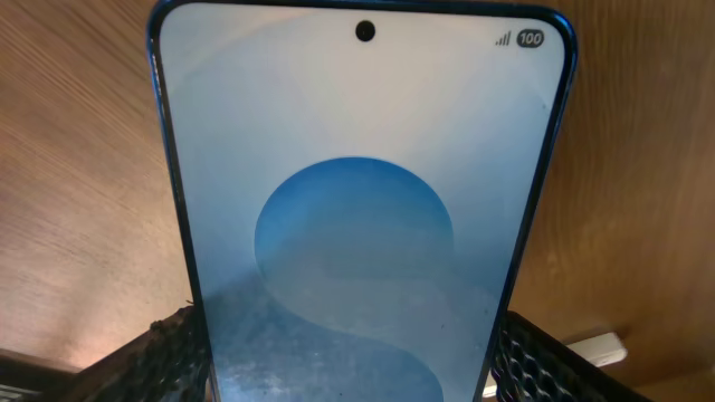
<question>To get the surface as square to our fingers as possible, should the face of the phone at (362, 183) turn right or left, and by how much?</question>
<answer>0°.</answer>
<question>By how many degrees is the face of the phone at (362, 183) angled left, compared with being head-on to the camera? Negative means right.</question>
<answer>-1</answer>
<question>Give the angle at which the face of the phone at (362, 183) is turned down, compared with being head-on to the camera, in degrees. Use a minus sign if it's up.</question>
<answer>21</answer>
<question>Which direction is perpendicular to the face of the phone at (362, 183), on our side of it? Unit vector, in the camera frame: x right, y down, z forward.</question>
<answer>(0.00, 0.40, -0.92)</answer>
